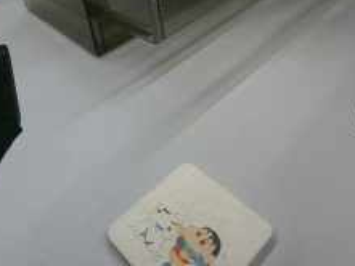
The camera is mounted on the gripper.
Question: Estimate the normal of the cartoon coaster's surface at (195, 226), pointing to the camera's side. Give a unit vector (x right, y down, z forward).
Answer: (-0.06, -0.66, -0.75)

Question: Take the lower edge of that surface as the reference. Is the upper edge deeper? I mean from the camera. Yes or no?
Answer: Yes

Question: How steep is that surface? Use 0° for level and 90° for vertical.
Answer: 1°

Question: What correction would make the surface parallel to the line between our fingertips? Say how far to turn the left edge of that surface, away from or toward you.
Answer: Turn it 5° toward me

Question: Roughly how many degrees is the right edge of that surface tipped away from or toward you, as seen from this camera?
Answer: 1° toward me

